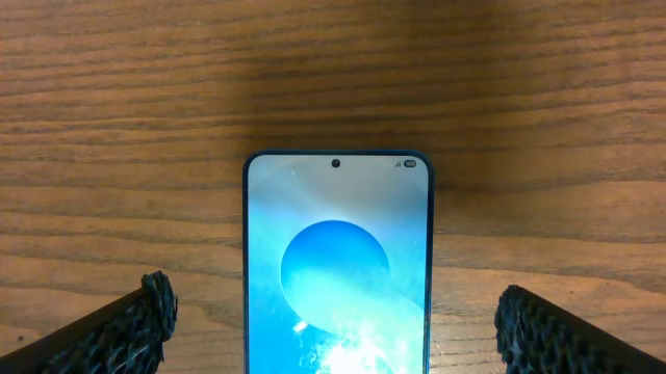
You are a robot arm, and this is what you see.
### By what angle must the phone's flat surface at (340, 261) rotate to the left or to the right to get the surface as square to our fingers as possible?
Turn it 6 degrees right.

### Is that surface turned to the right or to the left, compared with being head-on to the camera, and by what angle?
4 degrees left.

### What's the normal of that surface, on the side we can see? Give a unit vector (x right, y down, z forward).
x=-0.10, y=0.03, z=-0.99

